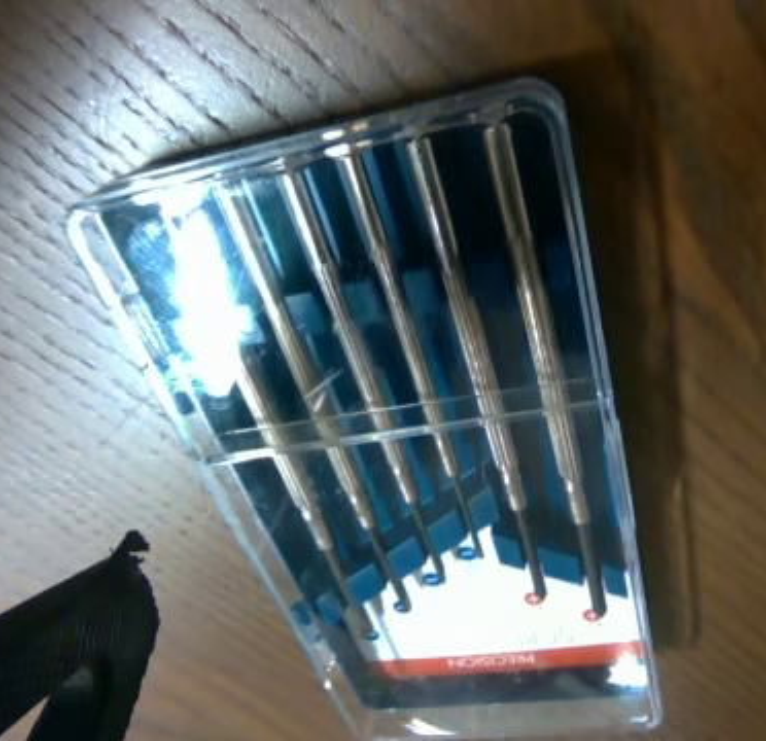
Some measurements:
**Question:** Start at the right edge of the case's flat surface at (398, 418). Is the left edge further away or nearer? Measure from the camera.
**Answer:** further away

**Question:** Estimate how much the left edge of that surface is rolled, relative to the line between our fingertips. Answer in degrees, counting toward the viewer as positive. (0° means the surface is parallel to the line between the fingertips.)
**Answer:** -6

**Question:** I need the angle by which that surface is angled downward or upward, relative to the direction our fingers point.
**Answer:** 8° downward

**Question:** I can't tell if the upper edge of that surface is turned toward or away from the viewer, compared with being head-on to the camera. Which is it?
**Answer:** toward the viewer

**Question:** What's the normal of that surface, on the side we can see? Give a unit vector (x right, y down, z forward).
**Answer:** [-0.21, 0.54, -0.82]

